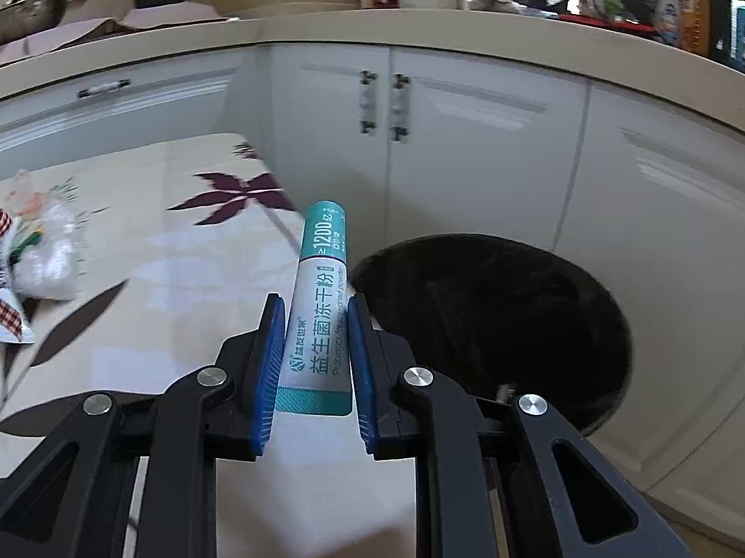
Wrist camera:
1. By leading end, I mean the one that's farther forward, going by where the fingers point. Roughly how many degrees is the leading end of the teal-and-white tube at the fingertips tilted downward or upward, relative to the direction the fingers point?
Up by 28 degrees
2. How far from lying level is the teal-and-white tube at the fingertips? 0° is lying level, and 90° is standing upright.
14 degrees
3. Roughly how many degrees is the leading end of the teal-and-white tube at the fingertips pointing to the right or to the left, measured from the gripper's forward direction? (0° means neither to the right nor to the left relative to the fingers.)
Right by 4 degrees
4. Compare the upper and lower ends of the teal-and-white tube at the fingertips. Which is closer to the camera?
Lower
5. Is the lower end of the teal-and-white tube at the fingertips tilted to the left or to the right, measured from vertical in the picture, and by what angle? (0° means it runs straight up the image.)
Left by 5 degrees
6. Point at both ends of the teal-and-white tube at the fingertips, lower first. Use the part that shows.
(310, 414) and (327, 201)
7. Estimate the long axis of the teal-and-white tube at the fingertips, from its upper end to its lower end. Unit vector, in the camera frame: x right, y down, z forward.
(0.03, 0.79, -0.61)
